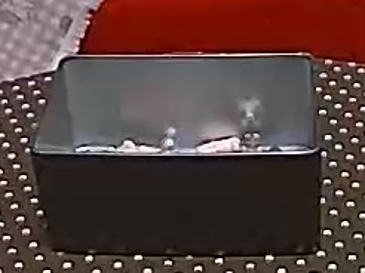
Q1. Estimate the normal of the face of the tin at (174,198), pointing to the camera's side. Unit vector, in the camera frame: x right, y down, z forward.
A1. [-0.07, 0.59, -0.80]

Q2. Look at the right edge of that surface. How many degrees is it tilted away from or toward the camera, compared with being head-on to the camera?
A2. Toward the camera by 6 degrees.

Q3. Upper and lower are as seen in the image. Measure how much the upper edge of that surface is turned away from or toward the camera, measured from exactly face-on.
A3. Toward the camera by 40 degrees.

